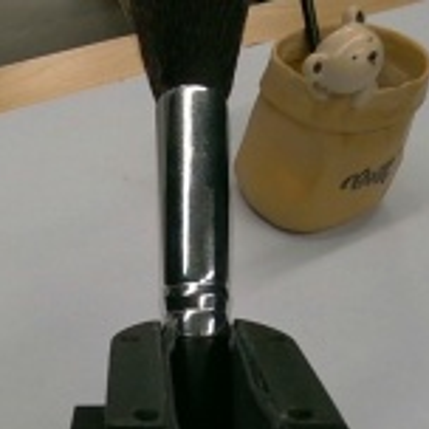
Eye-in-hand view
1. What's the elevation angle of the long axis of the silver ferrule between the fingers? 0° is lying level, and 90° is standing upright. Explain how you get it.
Ends: upper x=192, y=85; lower x=195, y=334
Axis, lower to upper (right, down, forward): (-0.03, -0.94, 0.33)
Up: (0.11, -0.77, -0.62)
Result: 31°
